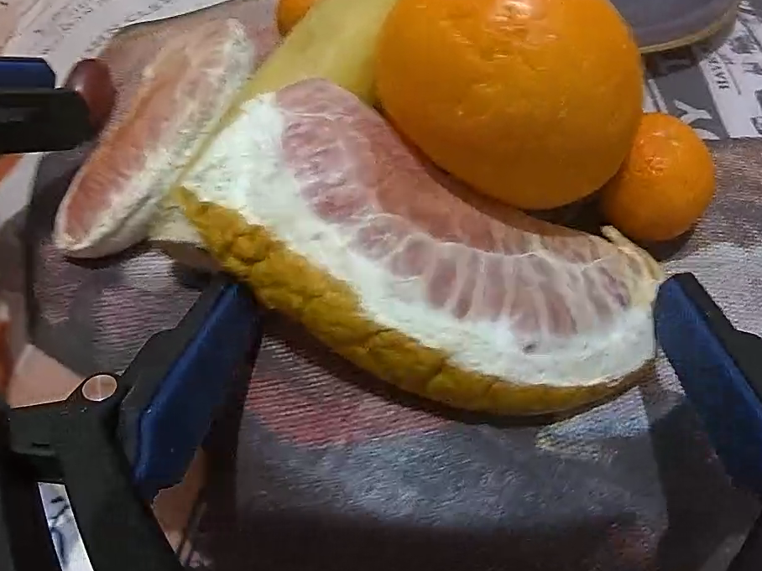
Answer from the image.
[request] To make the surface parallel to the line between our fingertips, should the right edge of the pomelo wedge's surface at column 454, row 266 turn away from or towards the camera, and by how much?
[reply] turn it 19 deg towards the camera
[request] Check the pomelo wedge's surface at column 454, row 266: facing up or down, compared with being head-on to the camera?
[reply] up
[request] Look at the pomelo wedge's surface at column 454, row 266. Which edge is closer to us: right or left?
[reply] left
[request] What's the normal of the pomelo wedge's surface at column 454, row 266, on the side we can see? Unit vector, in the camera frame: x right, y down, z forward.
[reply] x=0.21, y=-0.36, z=-0.91
